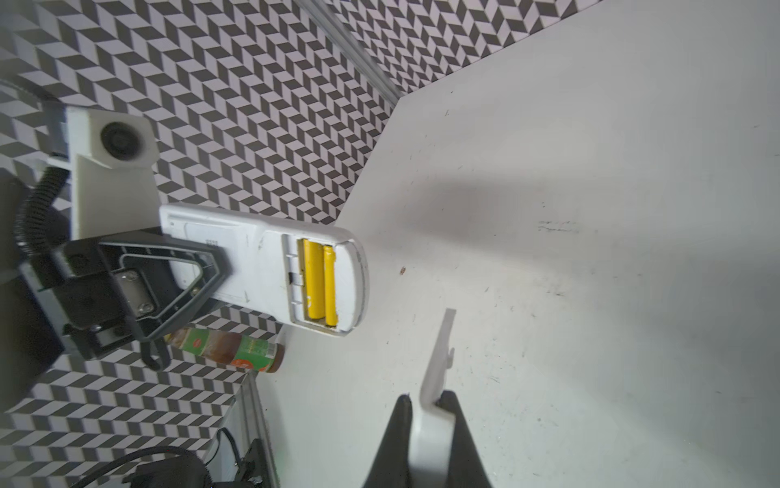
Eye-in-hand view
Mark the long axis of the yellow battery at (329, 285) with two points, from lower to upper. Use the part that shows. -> (330, 326) and (329, 245)
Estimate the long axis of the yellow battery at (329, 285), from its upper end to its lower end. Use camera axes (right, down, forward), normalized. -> (-0.04, 0.98, 0.22)
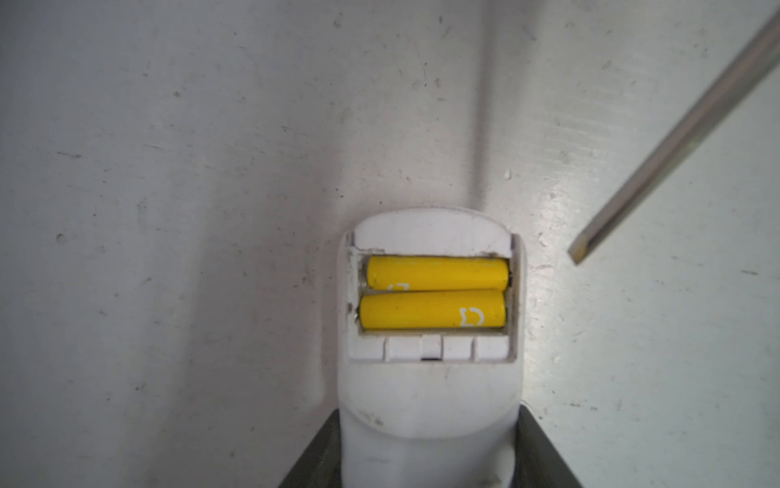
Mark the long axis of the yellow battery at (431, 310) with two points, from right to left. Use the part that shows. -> (505, 308) and (359, 312)
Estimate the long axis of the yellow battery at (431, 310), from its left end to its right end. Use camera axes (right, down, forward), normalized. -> (0.99, -0.04, -0.11)
